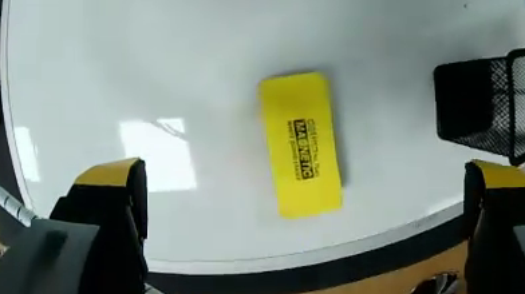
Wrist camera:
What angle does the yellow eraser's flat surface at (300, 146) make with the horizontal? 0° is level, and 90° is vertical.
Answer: 2 degrees.
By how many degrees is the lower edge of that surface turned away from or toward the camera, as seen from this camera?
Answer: Away by 12 degrees.
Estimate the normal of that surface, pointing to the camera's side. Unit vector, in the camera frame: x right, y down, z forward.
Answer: [-0.05, 0.21, -0.98]
